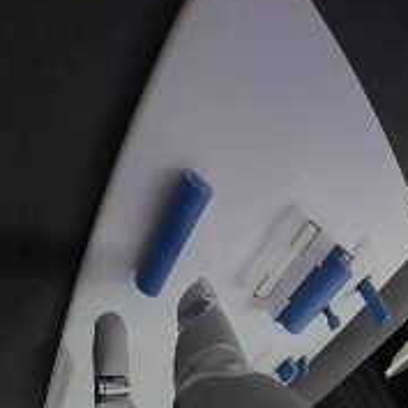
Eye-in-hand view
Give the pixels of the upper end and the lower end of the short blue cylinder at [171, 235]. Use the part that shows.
[200, 177] and [144, 292]
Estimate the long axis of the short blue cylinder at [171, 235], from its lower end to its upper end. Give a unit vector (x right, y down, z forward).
(0.52, -0.80, -0.31)
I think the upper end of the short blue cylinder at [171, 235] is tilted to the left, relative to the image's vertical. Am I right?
no
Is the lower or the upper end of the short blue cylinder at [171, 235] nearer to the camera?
the upper end
